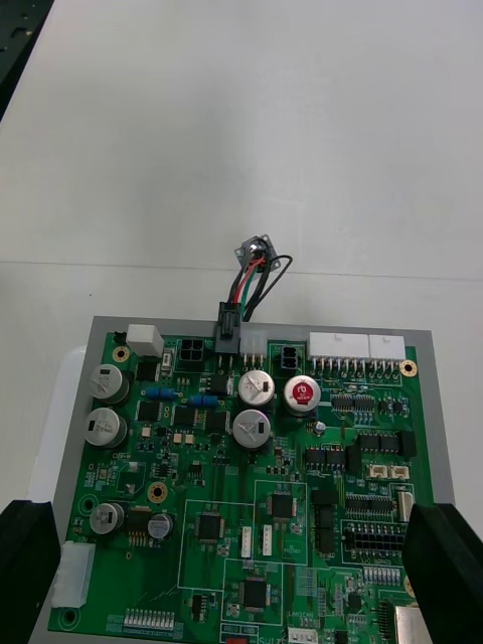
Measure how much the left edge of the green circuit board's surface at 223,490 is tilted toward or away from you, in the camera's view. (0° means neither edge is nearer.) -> Away by 4 deg
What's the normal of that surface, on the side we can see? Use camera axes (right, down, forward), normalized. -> (-0.03, -0.40, -0.92)
